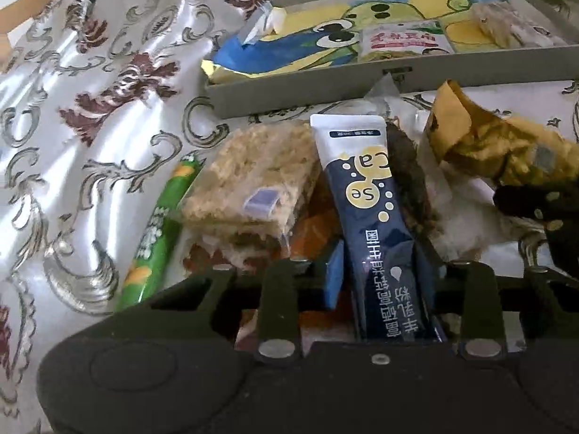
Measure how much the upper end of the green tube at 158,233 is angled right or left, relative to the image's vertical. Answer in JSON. {"direction": "right", "degrees": 19}
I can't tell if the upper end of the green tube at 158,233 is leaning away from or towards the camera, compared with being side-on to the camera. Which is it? away
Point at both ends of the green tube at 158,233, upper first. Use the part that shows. 191,151 and 134,317
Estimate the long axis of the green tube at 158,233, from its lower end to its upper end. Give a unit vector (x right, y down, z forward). x=0.09, y=-0.78, z=0.62
